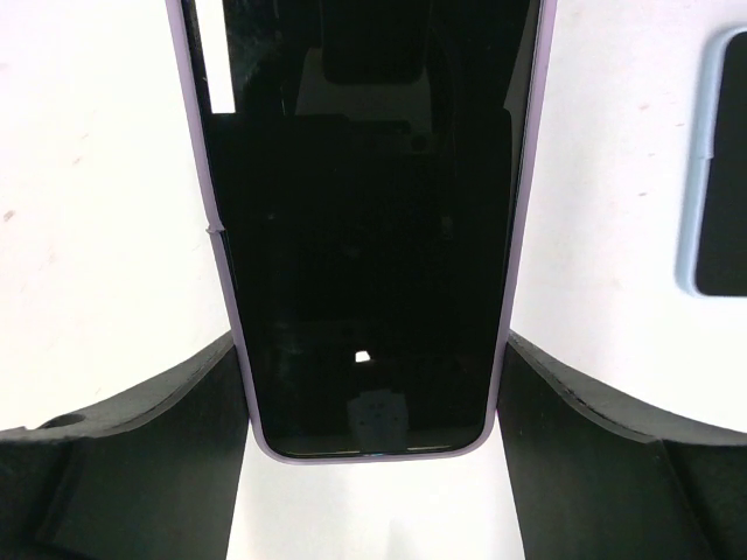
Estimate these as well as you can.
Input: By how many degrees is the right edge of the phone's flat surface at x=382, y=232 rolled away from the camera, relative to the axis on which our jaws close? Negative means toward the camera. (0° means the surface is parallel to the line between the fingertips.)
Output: 3
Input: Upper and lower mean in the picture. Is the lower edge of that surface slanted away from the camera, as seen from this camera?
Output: yep
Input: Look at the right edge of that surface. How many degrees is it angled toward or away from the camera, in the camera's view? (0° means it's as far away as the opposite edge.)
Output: away by 4°
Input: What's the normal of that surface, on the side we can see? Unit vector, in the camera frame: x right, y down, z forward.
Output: (0.04, 0.47, -0.88)
